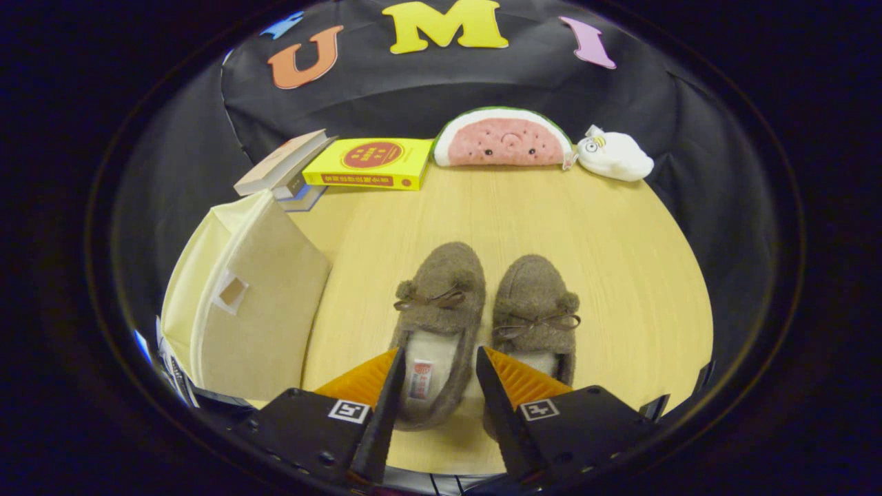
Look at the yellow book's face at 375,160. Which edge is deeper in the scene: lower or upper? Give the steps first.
Normal (right, down, forward): (0.07, -0.55, -0.83)
Result: Upper
